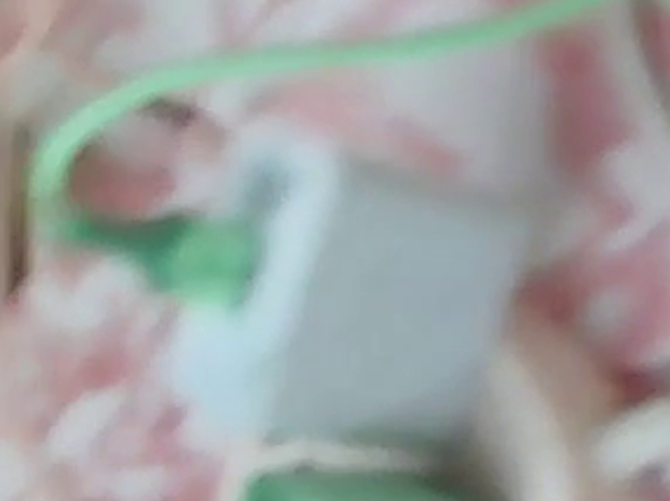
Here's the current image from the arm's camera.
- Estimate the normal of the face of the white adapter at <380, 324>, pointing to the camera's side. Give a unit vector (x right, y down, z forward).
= x=0.54, y=0.33, z=-0.77
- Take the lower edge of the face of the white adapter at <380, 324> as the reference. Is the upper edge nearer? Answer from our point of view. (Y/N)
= Y
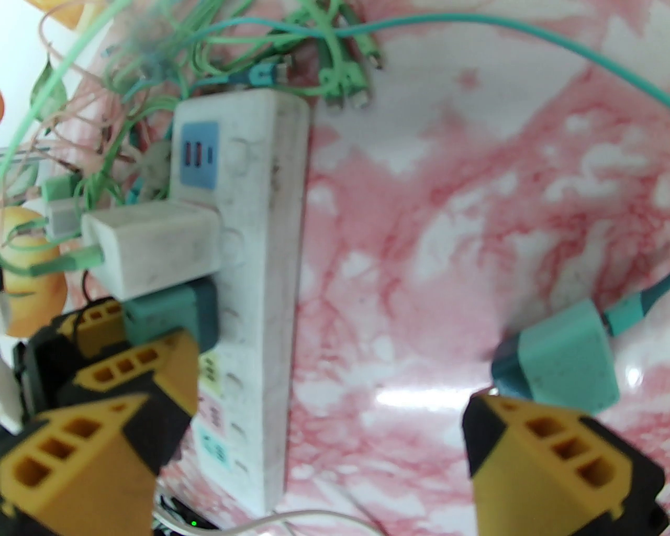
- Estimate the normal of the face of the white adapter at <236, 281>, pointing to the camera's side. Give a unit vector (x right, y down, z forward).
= x=-0.53, y=0.23, z=-0.82
